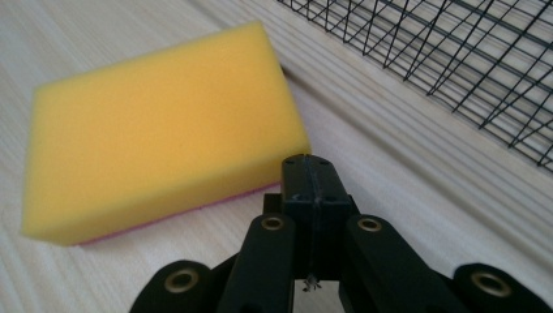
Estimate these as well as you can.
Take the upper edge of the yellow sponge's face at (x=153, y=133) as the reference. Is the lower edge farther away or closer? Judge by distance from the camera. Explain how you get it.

Normal (right, down, forward): (-0.11, -0.36, -0.93)
Result: Closer.

